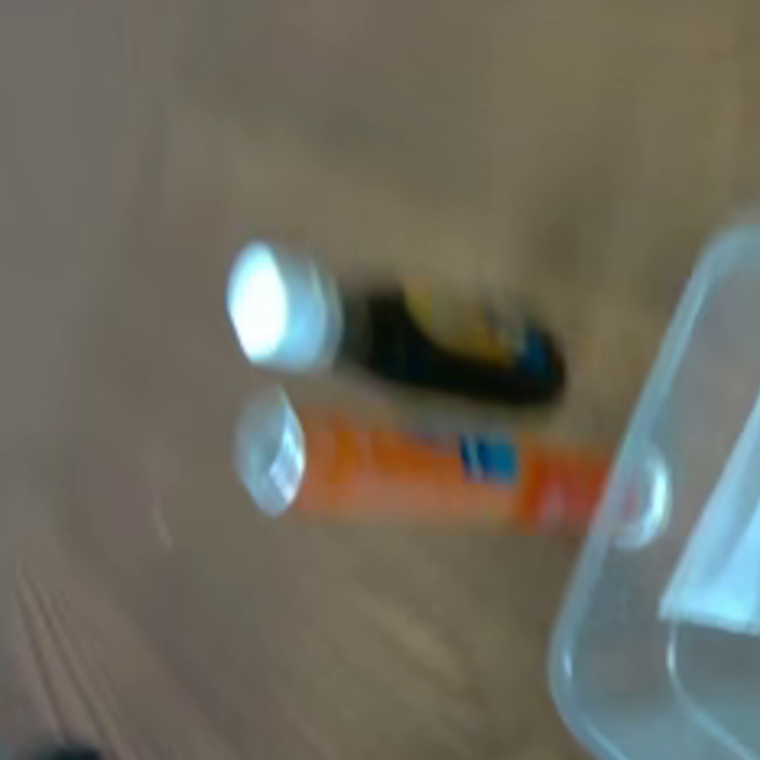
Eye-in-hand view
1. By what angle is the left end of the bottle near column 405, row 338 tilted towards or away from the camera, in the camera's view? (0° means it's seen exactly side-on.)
24 deg towards the camera
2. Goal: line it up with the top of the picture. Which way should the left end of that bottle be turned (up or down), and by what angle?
Turn it 10 deg down
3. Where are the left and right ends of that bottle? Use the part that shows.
column 223, row 305 and column 567, row 368
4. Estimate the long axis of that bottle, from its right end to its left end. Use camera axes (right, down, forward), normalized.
[-0.91, -0.15, -0.38]
